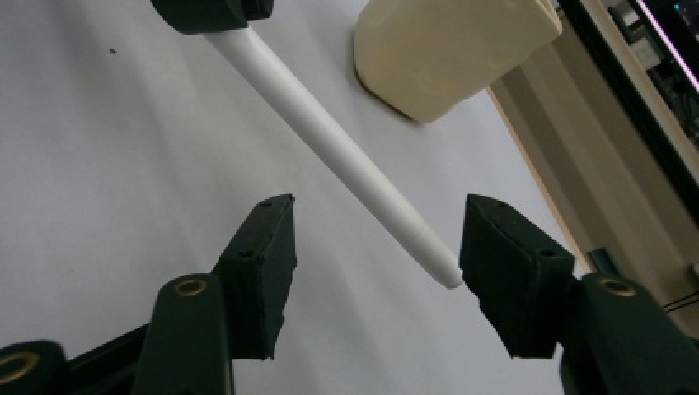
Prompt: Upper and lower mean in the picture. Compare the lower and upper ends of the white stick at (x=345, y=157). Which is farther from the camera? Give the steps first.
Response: Ends: upper (x=220, y=20); lower (x=459, y=283)
Axis, lower to upper (right, down, forward): x=-0.66, y=-0.71, z=-0.25
Result: lower

